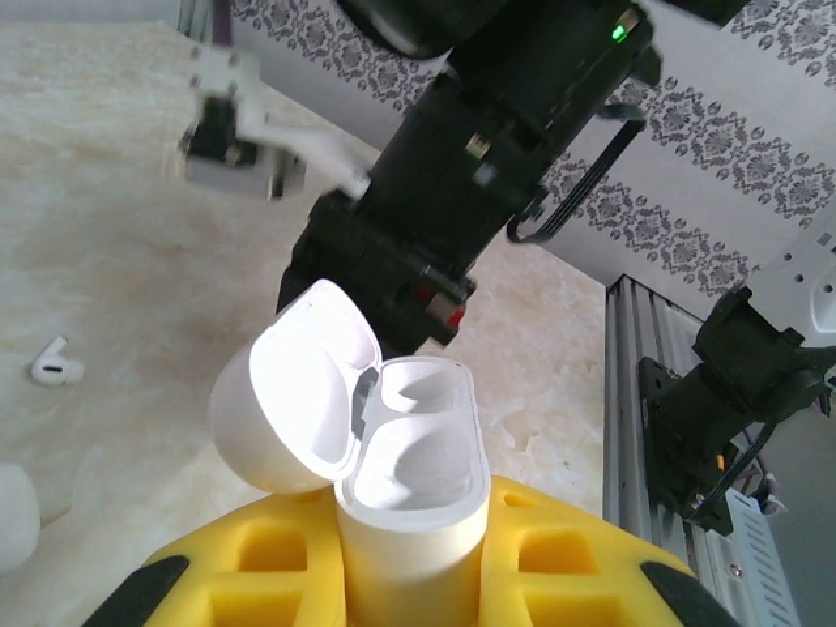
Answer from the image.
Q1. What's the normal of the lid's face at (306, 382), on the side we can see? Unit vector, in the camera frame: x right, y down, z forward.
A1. (0.84, -0.51, -0.19)

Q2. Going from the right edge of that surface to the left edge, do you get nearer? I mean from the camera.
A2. yes

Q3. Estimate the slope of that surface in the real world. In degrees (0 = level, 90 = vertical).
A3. 35°

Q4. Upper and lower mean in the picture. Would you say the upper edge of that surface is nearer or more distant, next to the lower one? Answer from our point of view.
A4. more distant

